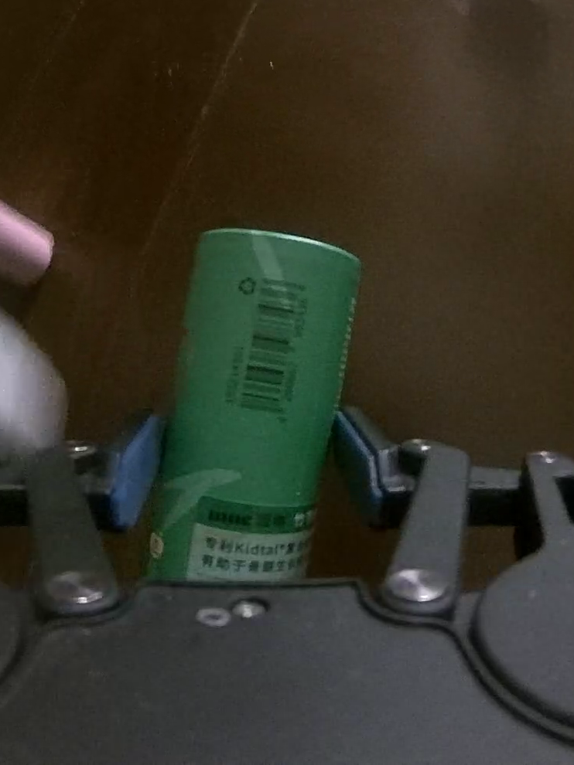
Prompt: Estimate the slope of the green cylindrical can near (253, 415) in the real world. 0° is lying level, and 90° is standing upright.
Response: 4°.

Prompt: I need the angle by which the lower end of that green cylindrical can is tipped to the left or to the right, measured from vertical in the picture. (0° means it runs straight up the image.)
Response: Left by 10°.

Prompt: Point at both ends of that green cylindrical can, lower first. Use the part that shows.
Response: (220, 595) and (285, 233)

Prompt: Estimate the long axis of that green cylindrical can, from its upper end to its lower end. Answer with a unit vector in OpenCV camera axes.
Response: (-0.17, 0.99, 0.03)

